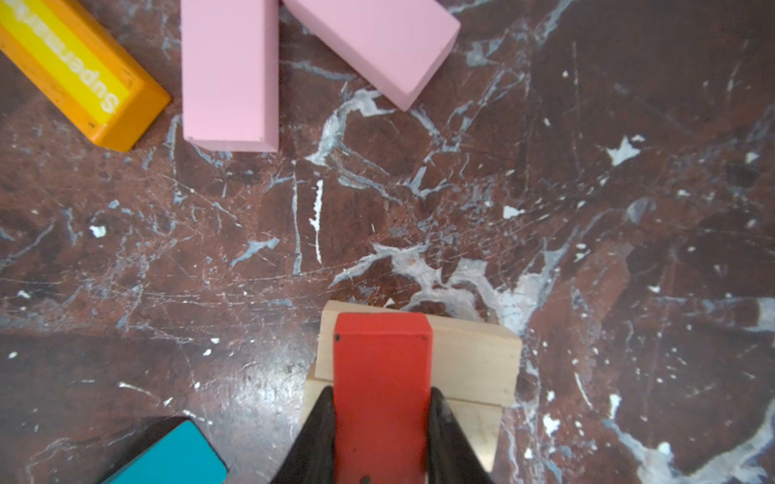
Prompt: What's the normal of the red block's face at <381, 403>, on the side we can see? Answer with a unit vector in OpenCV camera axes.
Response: (0.02, 0.13, -0.99)

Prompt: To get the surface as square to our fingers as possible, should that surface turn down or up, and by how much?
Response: turn it 19° down

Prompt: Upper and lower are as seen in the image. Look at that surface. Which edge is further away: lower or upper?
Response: lower

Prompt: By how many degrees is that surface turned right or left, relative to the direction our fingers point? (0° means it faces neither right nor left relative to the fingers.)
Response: 2° left

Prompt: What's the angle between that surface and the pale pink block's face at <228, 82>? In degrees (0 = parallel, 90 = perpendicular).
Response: 3°

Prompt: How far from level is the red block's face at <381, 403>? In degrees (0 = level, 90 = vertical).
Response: 4°

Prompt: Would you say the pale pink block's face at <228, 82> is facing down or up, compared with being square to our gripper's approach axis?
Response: up

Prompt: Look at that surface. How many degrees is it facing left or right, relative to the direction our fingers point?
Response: 1° left

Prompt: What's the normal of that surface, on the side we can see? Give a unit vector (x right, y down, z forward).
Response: (0.02, 0.07, -1.00)

